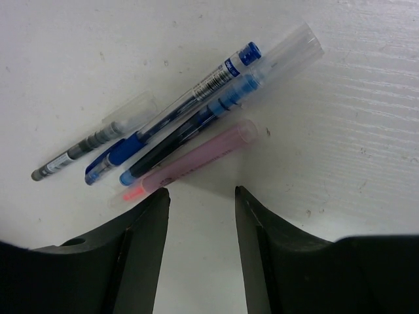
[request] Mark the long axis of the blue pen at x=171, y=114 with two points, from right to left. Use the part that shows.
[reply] x=258, y=49 and x=84, y=180
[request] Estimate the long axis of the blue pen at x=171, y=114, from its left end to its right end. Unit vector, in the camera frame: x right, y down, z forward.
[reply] [0.76, -0.44, -0.47]
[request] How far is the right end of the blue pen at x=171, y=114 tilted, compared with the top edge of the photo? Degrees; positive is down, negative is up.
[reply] -37
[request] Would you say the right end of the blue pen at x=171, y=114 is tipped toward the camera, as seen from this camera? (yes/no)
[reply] Yes
